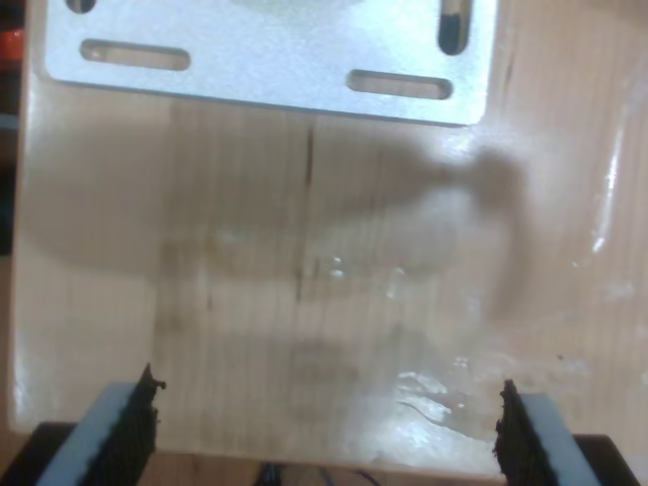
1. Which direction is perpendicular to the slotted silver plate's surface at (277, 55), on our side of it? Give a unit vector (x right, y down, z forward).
[0.00, 0.16, -0.99]
